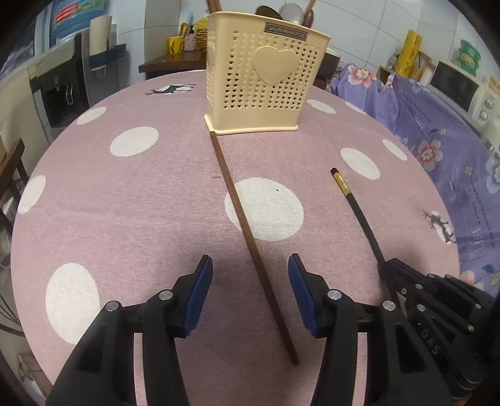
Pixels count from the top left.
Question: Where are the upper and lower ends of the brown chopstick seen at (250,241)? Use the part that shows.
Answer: (206,114) and (297,364)

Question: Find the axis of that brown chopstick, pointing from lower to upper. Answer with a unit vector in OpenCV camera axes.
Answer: [-0.31, -0.78, 0.54]

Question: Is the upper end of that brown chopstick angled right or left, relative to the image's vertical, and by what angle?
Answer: Left by 20 degrees.

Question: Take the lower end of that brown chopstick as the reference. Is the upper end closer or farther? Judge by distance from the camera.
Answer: Farther.

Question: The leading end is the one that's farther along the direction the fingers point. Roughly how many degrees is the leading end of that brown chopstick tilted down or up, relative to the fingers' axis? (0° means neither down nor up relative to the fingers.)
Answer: Up by 42 degrees.

